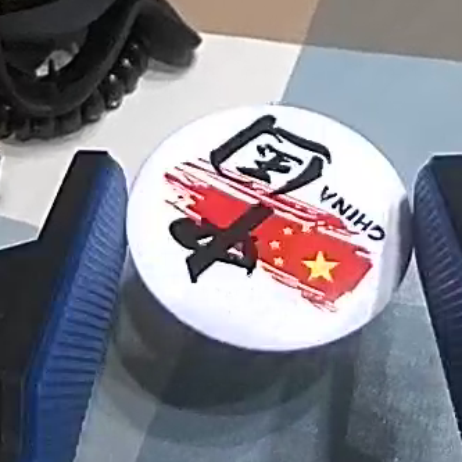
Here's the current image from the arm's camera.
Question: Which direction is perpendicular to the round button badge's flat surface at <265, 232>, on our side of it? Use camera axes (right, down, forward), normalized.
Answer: x=0.01, y=-0.43, z=-0.90

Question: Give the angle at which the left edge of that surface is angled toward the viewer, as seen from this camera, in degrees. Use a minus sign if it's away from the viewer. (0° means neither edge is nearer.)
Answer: 3

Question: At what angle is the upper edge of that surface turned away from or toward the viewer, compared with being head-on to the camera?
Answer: 26° away

